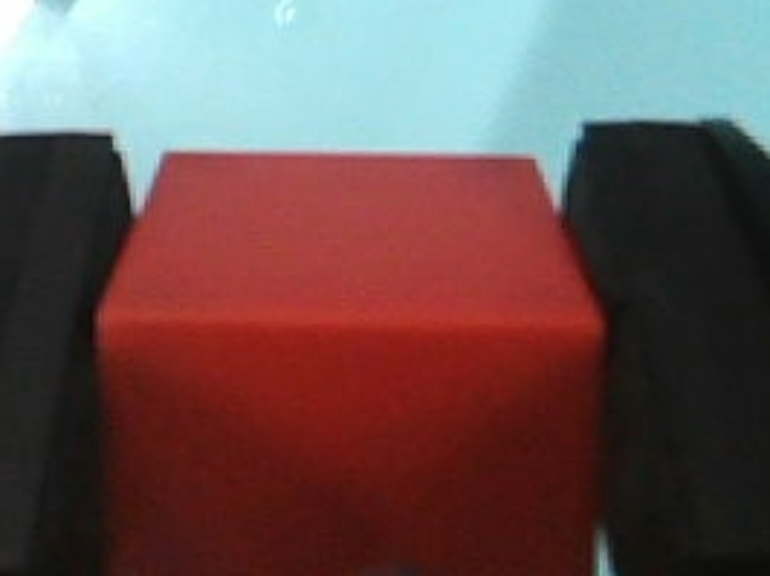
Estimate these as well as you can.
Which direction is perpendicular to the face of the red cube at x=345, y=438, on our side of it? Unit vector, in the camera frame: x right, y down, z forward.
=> (0.05, 0.51, -0.86)
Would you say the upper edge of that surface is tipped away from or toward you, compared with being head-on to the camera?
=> toward me
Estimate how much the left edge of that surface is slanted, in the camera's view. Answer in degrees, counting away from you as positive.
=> -2
